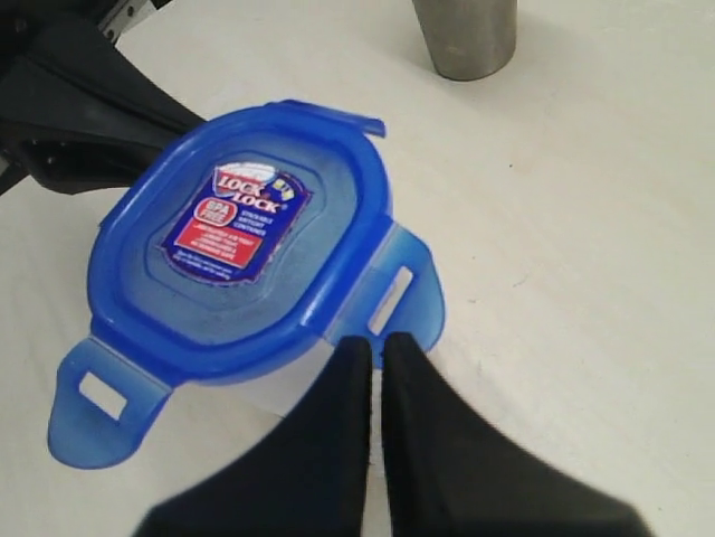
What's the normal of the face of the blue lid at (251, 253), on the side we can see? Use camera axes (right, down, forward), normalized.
[-0.29, -0.47, -0.84]
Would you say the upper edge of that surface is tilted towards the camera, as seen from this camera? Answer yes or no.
No
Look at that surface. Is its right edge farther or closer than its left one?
Closer
